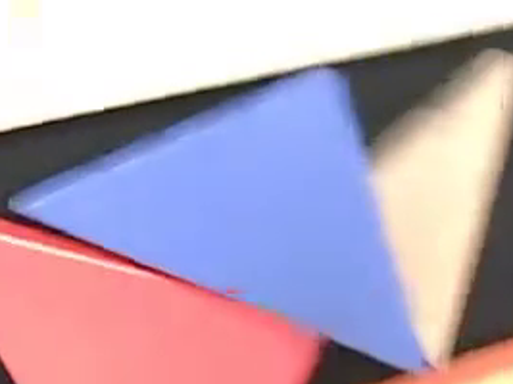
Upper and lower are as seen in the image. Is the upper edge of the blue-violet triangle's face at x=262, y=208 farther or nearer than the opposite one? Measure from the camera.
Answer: Nearer.
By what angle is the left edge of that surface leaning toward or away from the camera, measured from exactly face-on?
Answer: 19 degrees toward.
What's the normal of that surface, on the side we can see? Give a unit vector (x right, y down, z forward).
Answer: [0.30, 0.31, -0.90]
